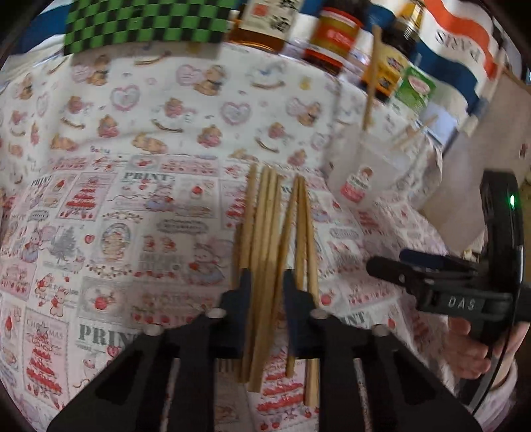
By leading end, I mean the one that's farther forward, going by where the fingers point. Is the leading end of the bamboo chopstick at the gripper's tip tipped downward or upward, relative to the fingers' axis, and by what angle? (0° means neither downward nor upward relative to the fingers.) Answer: up by 28 degrees
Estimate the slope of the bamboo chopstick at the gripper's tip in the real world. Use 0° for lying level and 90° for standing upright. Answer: 1 degree
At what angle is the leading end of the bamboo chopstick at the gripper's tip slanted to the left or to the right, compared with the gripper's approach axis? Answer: right by 7 degrees
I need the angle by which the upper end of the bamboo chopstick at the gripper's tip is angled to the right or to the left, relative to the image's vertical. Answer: right by 7 degrees
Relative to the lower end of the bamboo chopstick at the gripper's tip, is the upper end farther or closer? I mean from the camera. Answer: farther
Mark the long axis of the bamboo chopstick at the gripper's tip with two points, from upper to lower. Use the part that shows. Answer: 279,181 and 255,392
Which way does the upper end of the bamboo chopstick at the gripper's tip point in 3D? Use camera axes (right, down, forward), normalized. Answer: (0.10, -0.67, 0.74)
